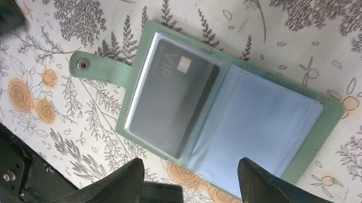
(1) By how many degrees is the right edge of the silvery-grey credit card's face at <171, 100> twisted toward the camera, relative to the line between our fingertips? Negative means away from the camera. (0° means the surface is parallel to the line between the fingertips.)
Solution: 20
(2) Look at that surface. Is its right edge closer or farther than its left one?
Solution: closer
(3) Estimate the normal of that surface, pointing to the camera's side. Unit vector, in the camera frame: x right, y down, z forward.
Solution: x=-0.39, y=0.12, z=-0.91
